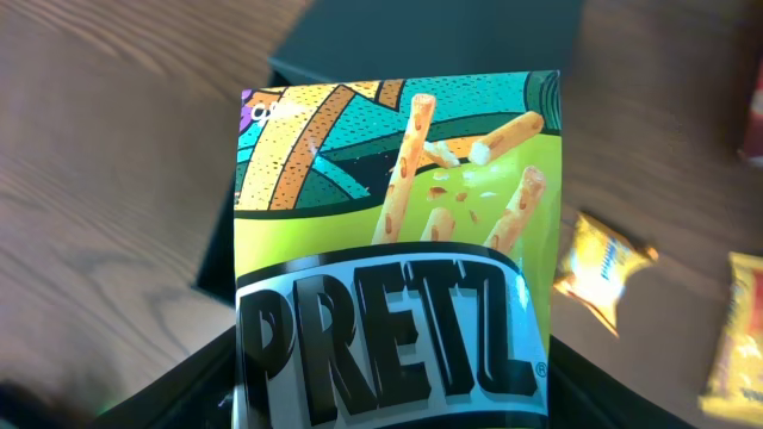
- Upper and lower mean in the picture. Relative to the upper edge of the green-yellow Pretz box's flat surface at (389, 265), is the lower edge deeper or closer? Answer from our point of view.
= Closer.
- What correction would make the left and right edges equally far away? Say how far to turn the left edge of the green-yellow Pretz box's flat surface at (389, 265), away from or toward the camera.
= Turn it toward the camera by 3°.
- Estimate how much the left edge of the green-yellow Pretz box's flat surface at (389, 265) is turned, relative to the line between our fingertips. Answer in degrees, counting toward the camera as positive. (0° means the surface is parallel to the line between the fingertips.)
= -4
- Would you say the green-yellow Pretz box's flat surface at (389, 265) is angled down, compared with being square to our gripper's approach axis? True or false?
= False.
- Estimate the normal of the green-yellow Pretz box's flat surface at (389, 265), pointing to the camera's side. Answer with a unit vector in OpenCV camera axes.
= (-0.06, -0.35, -0.93)
